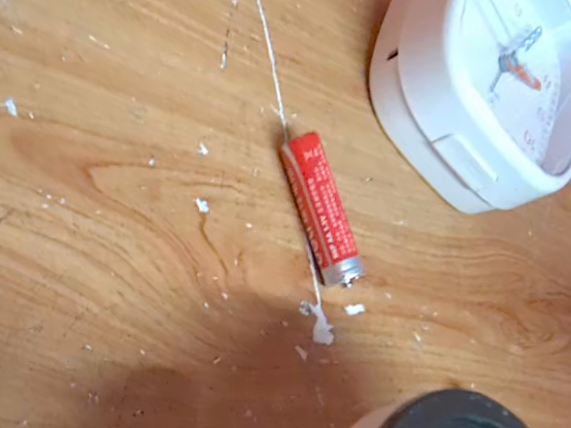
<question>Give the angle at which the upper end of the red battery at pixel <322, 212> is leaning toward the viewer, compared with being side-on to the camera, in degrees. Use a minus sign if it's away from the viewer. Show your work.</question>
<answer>Ends: upper <298, 137>; lower <345, 285>
Axis, lower to upper (right, down, forward): [-0.34, -0.93, 0.14]
Result: -7</answer>
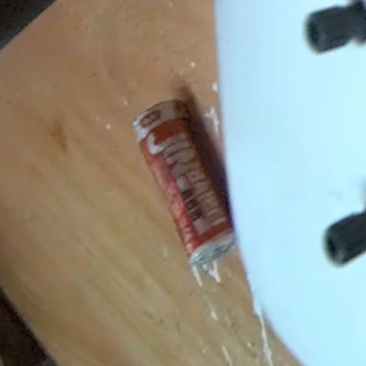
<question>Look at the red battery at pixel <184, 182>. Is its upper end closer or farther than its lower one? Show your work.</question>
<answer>Ends: upper <153, 105>; lower <216, 260>
Axis, lower to upper (right, down, forward): [-0.39, -0.84, 0.37]
Result: farther</answer>
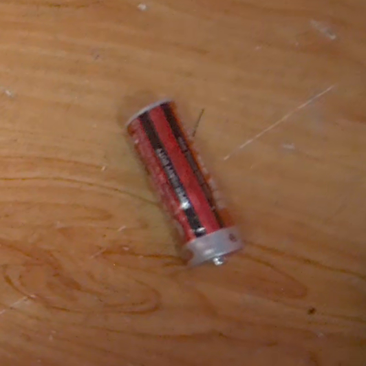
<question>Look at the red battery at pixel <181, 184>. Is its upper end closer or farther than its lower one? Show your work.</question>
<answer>Ends: upper <144, 108>; lower <220, 264>
Axis, lower to upper (right, down, forward): [-0.42, -0.89, 0.15]
Result: farther</answer>
